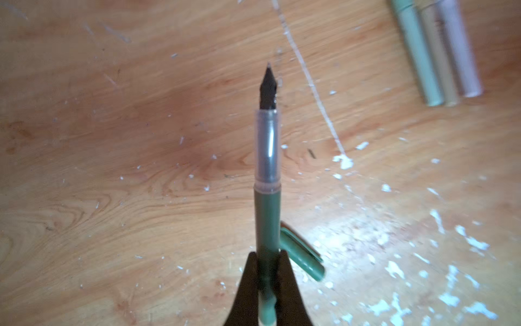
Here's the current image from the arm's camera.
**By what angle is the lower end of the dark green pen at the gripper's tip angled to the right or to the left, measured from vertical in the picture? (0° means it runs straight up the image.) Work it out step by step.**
Ends: lower <267, 325>; upper <267, 63>
Result: 0°

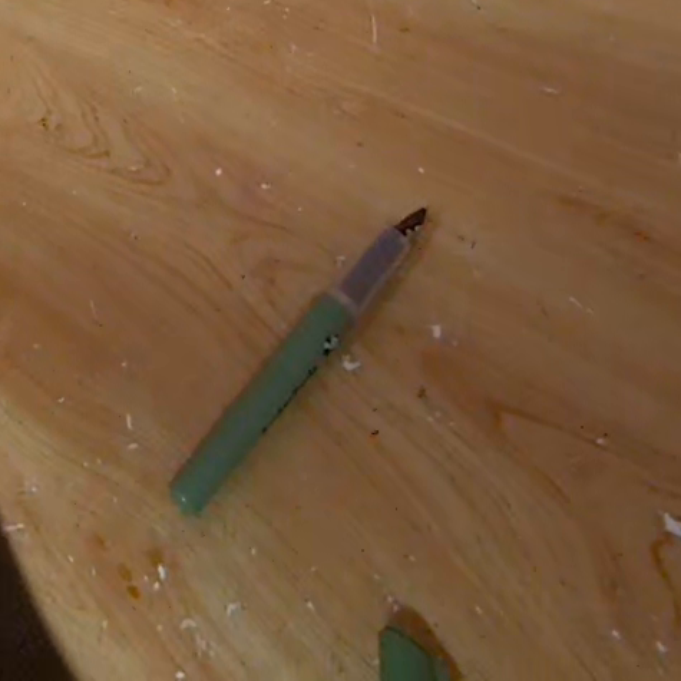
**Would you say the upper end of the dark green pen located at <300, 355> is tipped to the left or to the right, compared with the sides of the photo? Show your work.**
Ends: upper <423, 208>; lower <176, 503>
Result: to the right

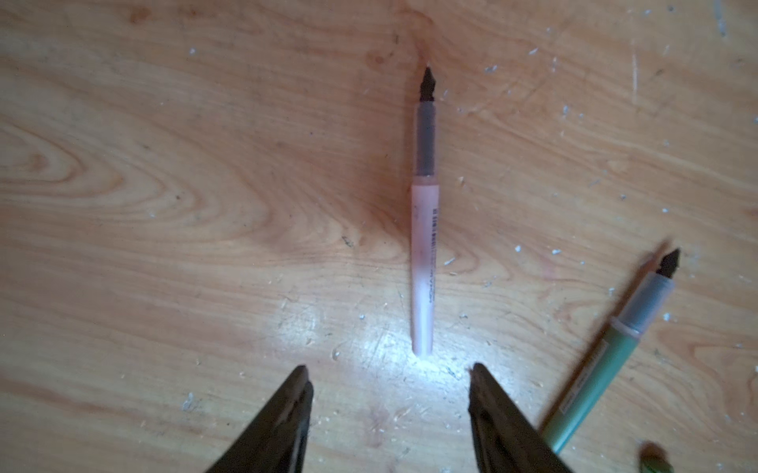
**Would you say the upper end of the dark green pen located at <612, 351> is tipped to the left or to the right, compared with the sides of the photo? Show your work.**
Ends: upper <680, 249>; lower <548, 446>
Result: to the right

